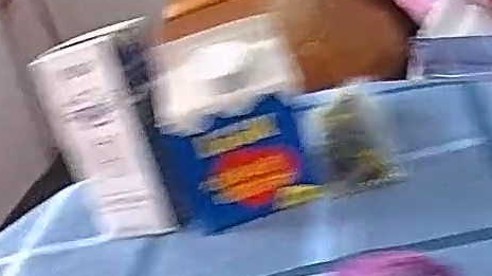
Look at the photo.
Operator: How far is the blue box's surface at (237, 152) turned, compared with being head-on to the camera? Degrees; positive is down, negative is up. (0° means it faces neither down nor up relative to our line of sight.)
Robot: 17
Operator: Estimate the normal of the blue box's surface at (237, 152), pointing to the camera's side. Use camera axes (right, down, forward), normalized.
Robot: [0.11, 0.27, -0.96]
